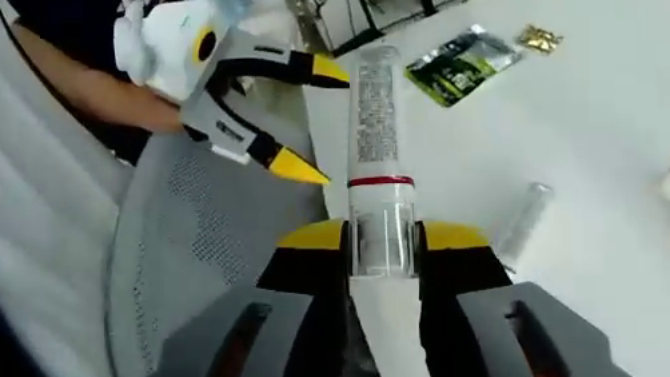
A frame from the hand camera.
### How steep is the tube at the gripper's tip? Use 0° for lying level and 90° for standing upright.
13°

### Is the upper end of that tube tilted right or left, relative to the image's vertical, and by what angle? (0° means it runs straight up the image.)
left by 3°

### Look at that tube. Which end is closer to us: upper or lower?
lower

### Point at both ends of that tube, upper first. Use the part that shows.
<373, 46> and <385, 277>

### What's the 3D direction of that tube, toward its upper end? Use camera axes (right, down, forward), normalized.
(0.02, -0.96, 0.28)

